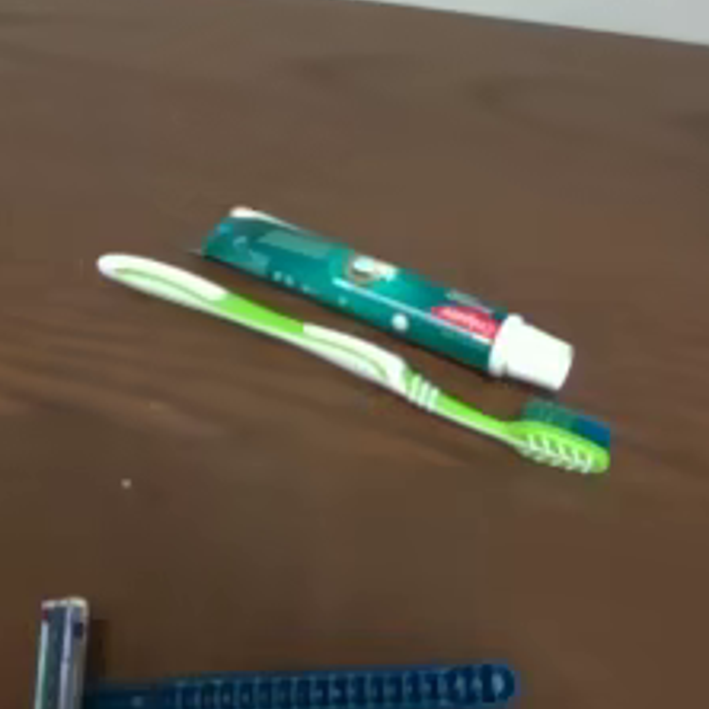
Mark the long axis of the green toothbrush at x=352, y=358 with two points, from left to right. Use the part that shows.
x=104, y=251 and x=607, y=467
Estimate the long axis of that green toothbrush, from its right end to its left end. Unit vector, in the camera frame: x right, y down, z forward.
x=-0.89, y=-0.38, z=0.26
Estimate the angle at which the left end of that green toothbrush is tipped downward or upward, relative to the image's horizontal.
up by 23°
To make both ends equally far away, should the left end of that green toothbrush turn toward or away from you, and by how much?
turn it toward me by 16°
